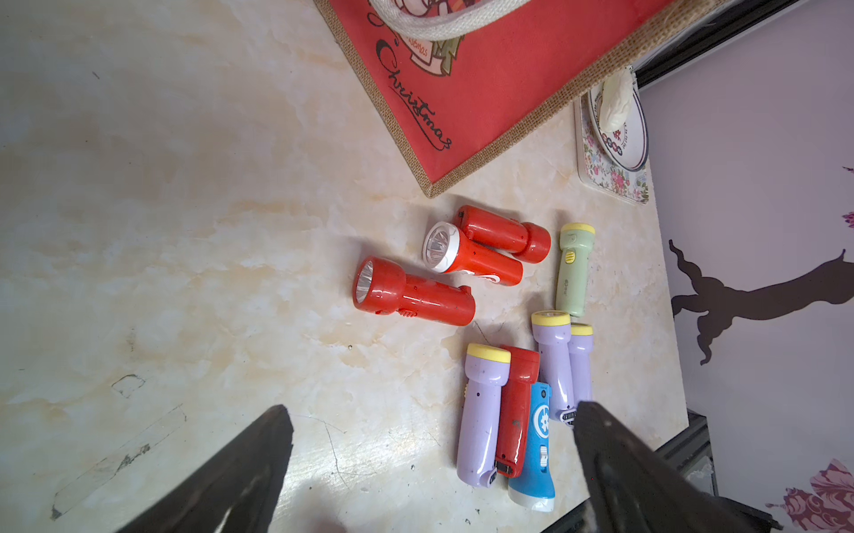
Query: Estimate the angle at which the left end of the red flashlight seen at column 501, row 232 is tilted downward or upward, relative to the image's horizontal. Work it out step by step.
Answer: Ends: left column 455, row 214; right column 549, row 252
Result: 22 degrees up
